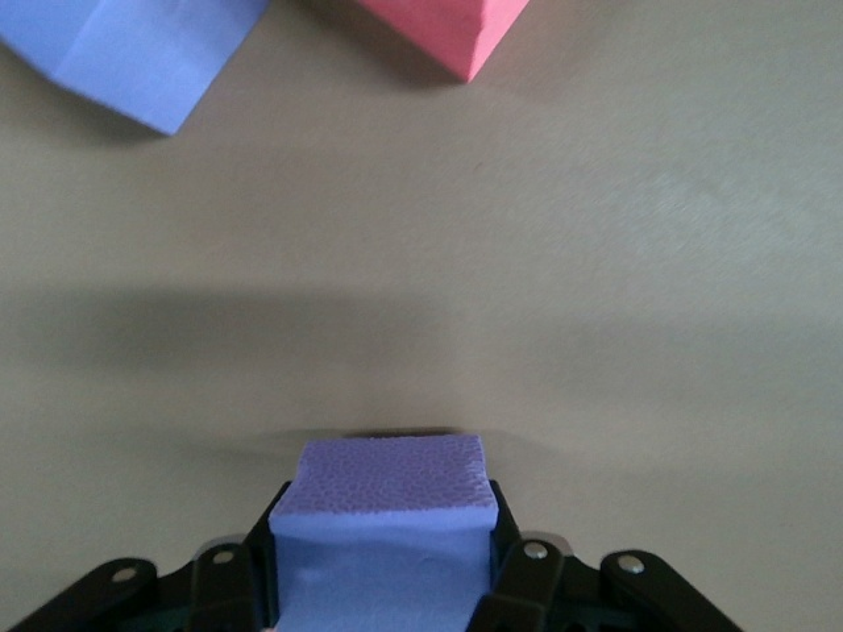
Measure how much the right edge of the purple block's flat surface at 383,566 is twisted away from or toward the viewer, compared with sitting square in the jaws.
0 degrees
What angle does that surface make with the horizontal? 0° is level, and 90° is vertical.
4 degrees
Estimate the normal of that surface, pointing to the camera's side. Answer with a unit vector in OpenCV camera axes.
(0.01, 0.04, -1.00)
